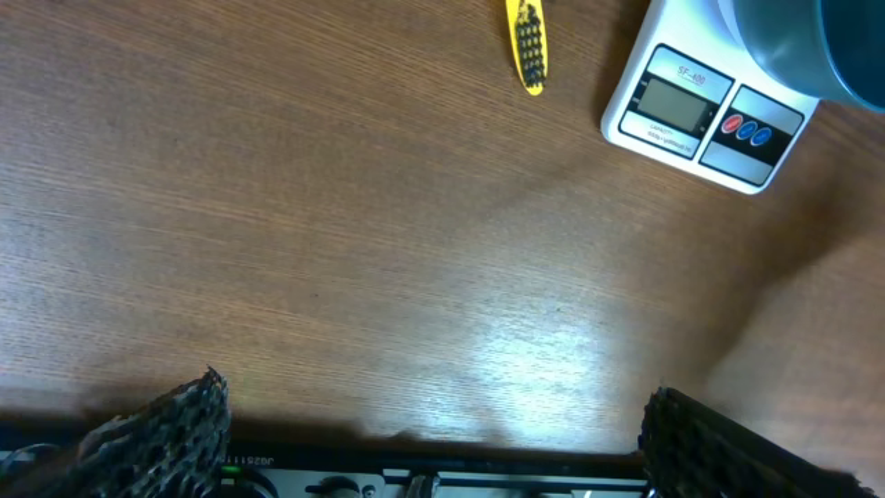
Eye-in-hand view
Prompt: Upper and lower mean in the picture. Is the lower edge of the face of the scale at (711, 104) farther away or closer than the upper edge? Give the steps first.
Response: Normal (right, down, forward): x=0.23, y=0.42, z=-0.88
Result: Farther away

